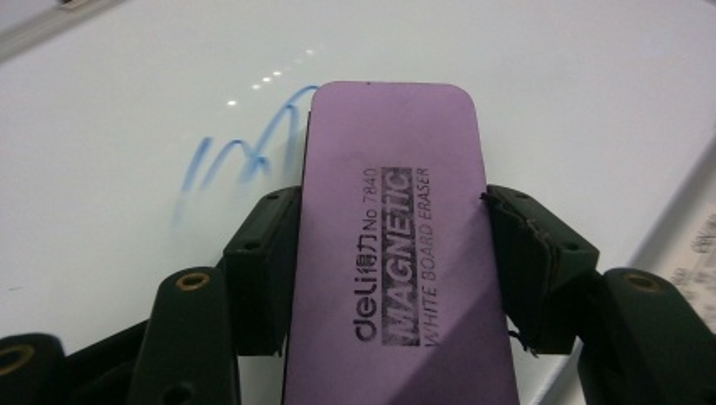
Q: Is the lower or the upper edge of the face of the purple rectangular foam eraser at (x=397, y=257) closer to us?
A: Lower.
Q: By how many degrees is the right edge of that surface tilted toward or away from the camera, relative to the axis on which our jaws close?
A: Away by 1°.
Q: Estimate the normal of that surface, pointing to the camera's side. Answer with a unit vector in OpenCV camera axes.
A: [0.02, -0.42, -0.91]
